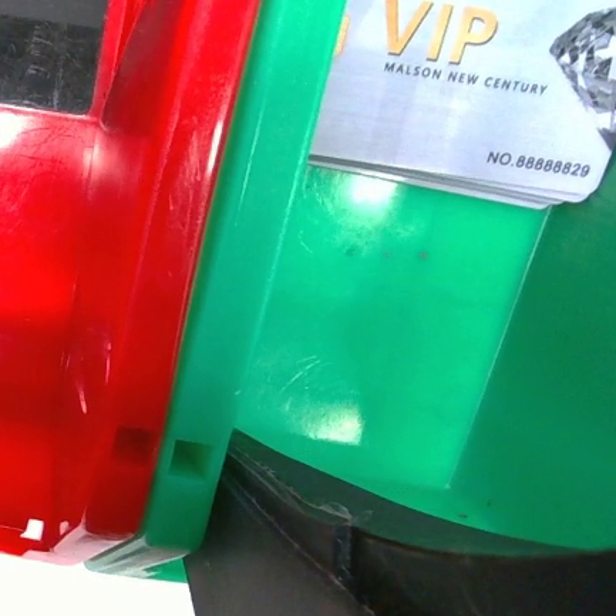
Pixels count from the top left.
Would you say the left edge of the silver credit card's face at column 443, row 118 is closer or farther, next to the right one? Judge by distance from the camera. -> Closer
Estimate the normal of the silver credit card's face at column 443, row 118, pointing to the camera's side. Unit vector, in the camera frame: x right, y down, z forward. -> [0.37, 0.25, -0.90]
